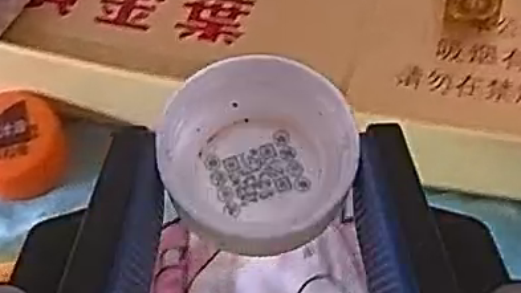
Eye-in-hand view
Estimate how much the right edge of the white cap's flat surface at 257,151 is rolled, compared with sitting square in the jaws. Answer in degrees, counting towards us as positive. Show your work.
Normal (right, down, forward): (-0.10, -0.34, -0.94)
Line between the fingertips: (1.00, 0.00, 0.00)
Result: 6

